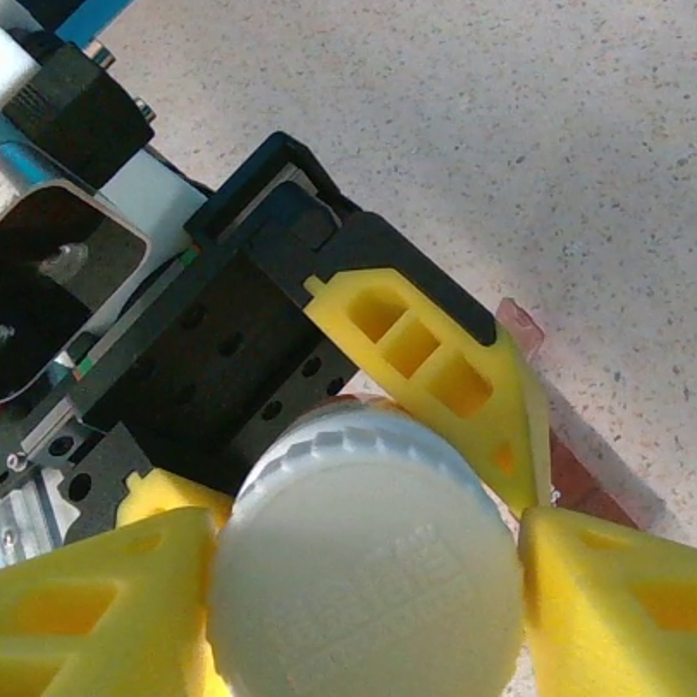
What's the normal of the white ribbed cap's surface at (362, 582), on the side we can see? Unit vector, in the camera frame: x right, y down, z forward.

(-0.03, 0.00, -1.00)

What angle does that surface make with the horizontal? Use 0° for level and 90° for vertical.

29°

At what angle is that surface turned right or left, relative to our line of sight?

left by 1°

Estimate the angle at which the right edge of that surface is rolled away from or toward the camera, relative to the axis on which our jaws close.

0°

